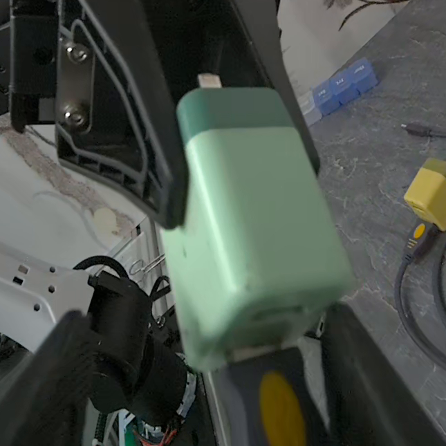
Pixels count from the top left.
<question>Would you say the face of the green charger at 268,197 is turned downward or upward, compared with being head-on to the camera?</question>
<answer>up</answer>
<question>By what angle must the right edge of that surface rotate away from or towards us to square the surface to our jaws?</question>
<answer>turn it 10 deg towards us</answer>
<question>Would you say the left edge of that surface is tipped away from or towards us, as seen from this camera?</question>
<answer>towards</answer>
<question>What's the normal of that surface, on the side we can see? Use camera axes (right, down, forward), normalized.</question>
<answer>x=0.23, y=-0.44, z=-0.87</answer>
